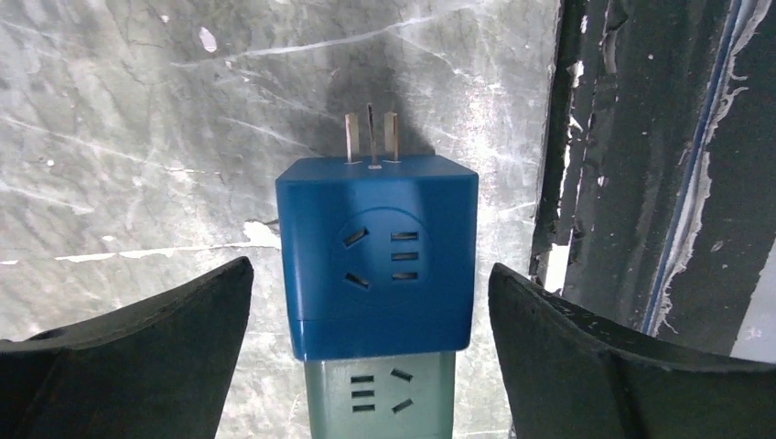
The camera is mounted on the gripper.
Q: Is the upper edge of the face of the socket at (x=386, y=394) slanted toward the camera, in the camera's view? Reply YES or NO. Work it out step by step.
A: Normal (right, down, forward): x=0.09, y=0.34, z=-0.93
Result: YES
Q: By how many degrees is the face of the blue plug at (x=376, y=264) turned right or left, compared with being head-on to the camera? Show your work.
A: Normal (right, down, forward): x=0.10, y=0.21, z=-0.97
Result: 4 degrees right
